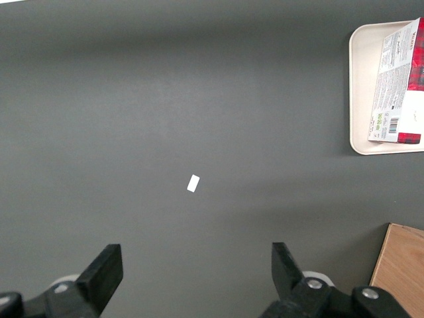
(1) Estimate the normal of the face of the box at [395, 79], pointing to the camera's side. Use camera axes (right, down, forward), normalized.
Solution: (-1.00, -0.10, 0.01)
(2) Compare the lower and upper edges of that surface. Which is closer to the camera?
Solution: Lower
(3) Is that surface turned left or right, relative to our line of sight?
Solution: Left
